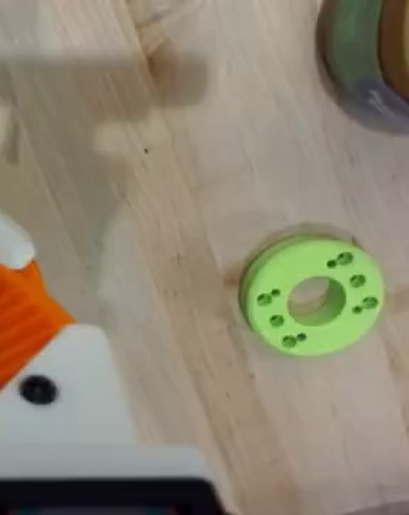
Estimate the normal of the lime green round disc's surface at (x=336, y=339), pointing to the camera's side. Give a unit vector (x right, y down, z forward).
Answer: [0.29, 0.30, -0.91]
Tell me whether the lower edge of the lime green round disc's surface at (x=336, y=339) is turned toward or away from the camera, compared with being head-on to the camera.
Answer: away
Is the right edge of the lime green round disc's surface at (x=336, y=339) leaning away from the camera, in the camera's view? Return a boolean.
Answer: true
